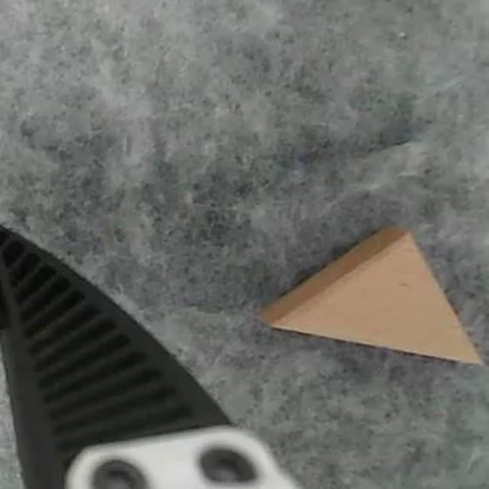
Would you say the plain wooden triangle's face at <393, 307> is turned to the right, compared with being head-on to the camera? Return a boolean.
True
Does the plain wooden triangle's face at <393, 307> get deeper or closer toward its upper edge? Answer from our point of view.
Closer.
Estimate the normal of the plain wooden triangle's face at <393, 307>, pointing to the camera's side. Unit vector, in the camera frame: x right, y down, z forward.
x=0.35, y=0.23, z=-0.91
